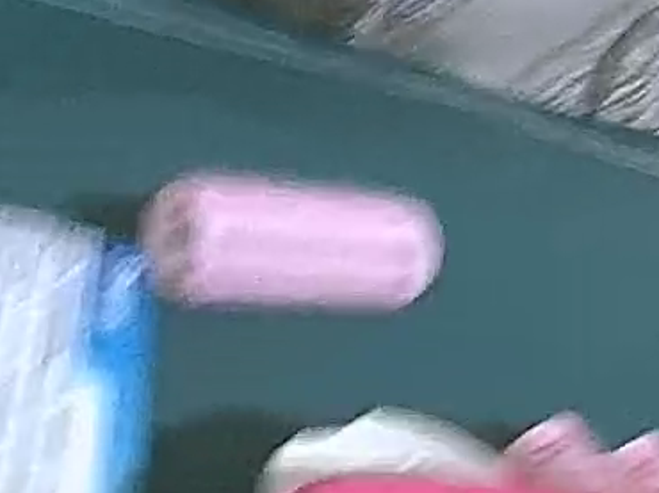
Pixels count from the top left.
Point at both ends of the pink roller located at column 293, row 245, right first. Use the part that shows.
column 442, row 256 and column 143, row 238

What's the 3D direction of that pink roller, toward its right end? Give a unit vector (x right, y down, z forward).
[0.78, 0.03, 0.62]

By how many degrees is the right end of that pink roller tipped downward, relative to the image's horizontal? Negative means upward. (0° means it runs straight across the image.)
3

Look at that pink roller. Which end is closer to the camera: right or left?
The left end.

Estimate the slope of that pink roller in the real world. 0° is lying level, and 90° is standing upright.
1 degree.

